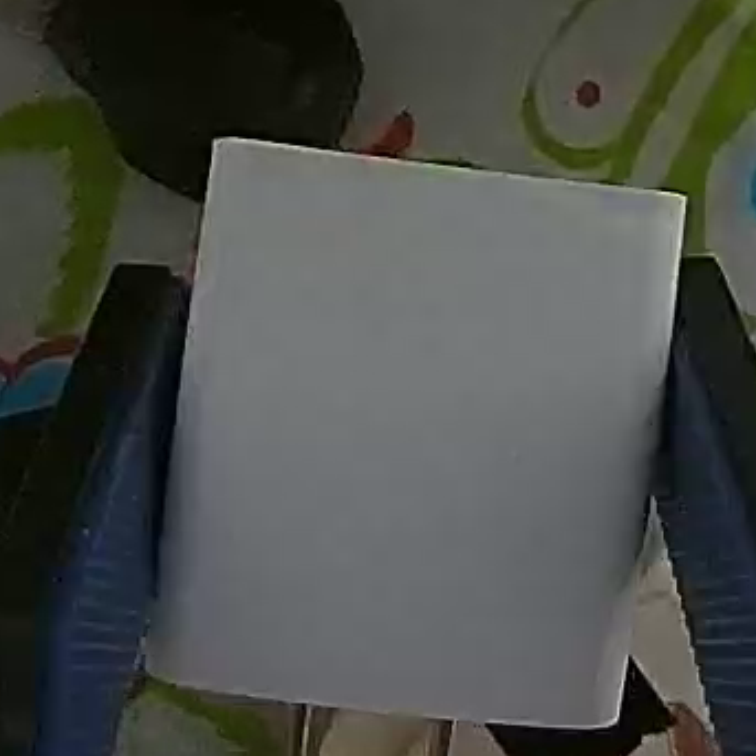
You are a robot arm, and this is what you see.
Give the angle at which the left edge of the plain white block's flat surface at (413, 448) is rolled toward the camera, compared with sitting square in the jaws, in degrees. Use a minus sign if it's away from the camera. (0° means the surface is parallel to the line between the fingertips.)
-4

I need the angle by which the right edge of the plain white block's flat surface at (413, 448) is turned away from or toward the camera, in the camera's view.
Toward by 4 degrees.

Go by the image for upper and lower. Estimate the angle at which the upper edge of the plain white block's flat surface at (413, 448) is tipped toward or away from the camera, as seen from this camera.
Toward by 5 degrees.

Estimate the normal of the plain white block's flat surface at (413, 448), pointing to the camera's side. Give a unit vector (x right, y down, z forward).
(-0.09, 0.04, -0.99)

